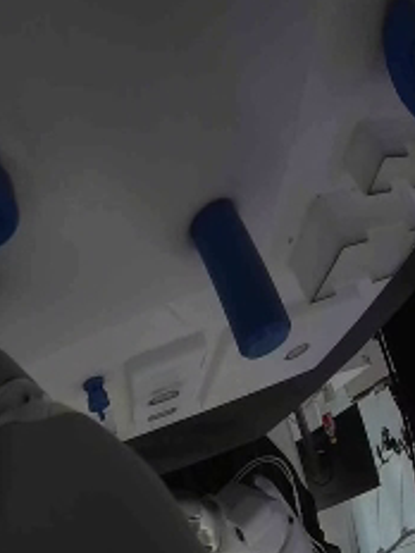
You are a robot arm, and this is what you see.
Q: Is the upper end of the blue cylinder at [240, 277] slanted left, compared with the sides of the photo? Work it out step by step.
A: Ends: upper [204, 207]; lower [271, 351]
Result: yes
